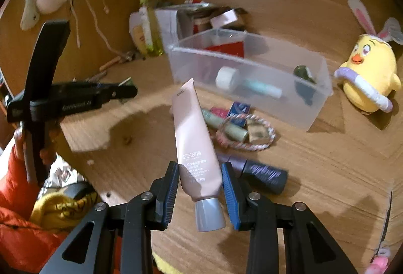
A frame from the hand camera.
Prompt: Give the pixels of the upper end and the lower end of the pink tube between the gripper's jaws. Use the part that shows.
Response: 181,80 and 212,230

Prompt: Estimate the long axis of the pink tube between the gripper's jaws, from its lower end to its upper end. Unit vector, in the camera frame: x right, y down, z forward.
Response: (-0.20, -0.83, 0.52)

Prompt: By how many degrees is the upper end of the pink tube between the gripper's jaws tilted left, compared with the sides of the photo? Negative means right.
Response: 12

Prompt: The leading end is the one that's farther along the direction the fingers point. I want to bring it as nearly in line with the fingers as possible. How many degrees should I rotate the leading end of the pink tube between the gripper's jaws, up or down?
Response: turn it down by 40°

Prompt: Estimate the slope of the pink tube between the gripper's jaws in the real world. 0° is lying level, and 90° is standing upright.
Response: 8°

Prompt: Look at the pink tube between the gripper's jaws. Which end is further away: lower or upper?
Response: upper

